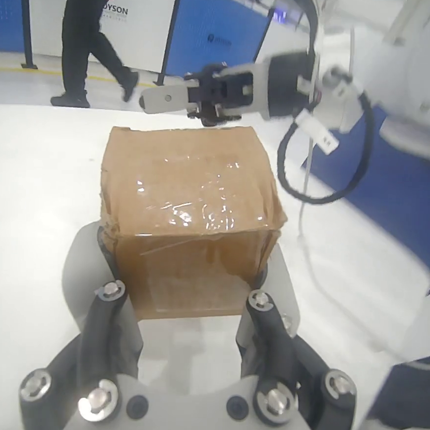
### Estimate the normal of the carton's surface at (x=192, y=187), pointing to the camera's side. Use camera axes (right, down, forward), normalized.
(0.11, -0.52, -0.84)

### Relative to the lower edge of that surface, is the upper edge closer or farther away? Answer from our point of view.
Farther away

